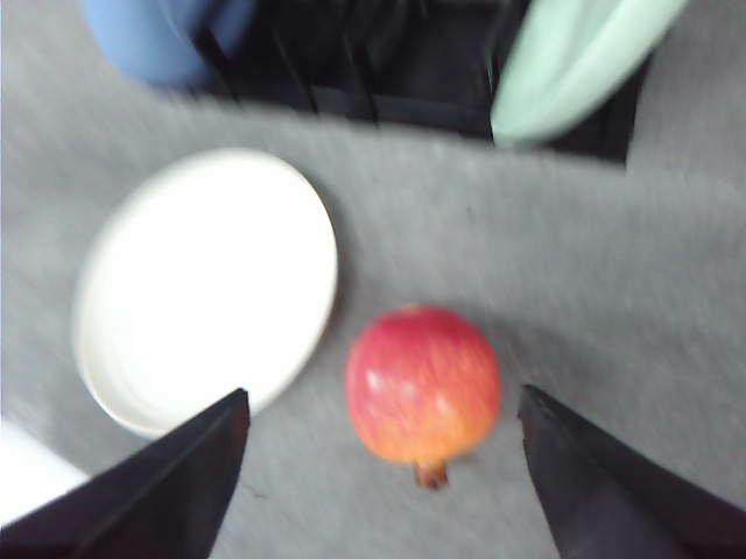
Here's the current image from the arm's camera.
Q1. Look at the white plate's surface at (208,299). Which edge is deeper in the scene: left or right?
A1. Left

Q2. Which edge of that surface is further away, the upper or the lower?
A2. Upper

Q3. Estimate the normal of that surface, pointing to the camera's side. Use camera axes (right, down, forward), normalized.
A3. [-0.34, -0.33, -0.88]

